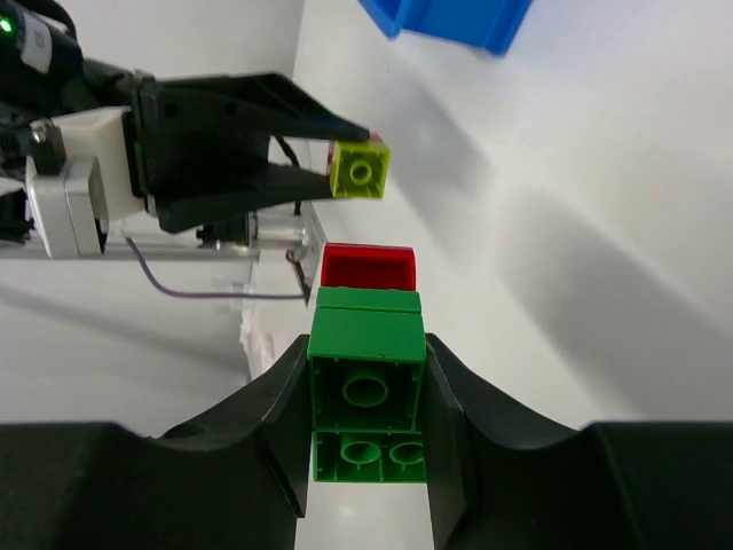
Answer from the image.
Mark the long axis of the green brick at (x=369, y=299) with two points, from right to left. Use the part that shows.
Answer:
(x=421, y=302) and (x=317, y=296)
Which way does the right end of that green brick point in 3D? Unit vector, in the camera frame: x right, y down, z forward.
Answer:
x=1.00, y=0.05, z=-0.01
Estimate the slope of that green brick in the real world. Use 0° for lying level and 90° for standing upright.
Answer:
65°
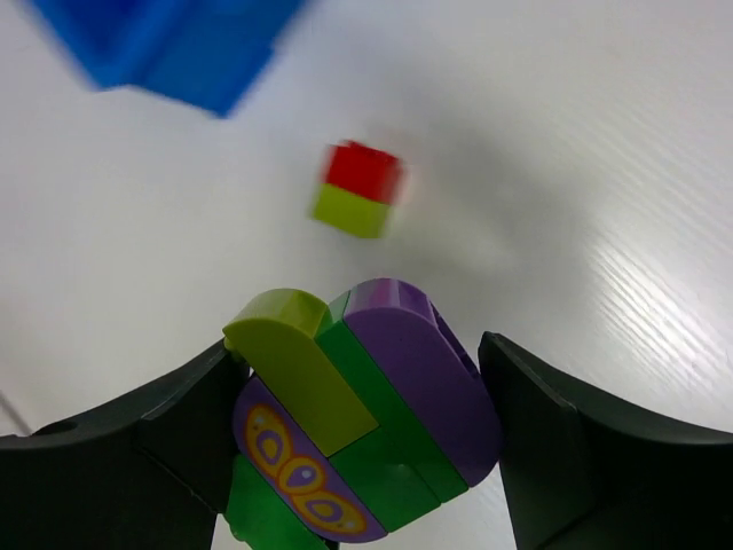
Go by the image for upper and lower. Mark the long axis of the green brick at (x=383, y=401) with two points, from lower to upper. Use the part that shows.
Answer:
(x=456, y=498) and (x=316, y=314)
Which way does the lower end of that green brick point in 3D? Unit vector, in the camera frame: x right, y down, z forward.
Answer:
x=0.57, y=0.80, z=0.17
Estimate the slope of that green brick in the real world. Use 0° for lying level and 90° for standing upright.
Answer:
17°
